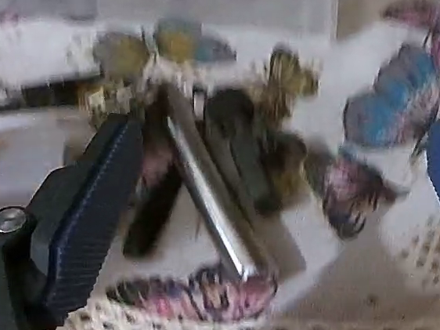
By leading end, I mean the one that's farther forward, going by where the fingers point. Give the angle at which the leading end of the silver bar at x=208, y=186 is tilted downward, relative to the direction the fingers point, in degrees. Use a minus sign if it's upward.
-22

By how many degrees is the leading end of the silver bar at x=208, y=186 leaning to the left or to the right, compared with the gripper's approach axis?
28 degrees left

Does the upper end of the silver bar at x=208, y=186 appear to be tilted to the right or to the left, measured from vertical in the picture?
left

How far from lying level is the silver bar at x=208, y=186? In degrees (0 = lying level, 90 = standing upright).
3 degrees

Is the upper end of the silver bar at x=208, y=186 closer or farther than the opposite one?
farther

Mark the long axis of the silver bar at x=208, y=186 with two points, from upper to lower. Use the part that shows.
x=164, y=85 and x=257, y=284

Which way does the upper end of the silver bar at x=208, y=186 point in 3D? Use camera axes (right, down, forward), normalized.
[-0.36, -0.75, 0.55]

